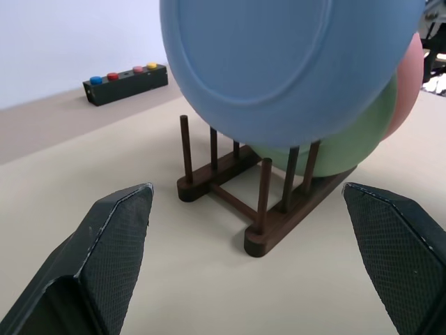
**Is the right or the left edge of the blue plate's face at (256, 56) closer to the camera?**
right

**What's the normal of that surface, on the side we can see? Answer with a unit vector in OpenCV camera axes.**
[-0.68, 0.28, -0.68]

